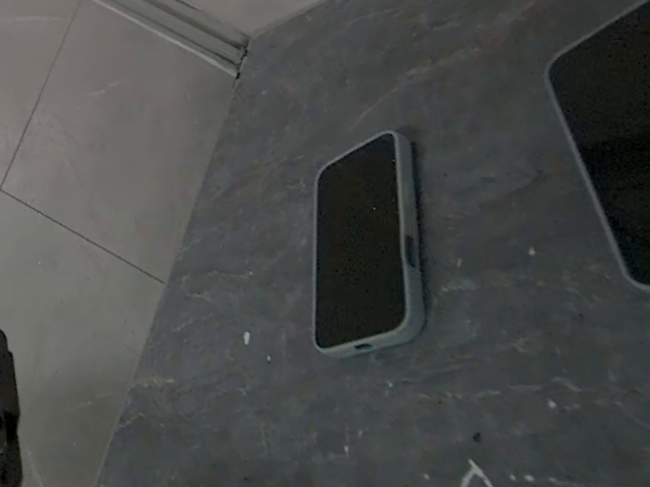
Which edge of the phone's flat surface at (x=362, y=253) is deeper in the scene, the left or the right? left
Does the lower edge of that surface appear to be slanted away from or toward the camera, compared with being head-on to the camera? toward
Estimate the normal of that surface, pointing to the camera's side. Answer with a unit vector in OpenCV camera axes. x=-0.73, y=-0.41, z=-0.54
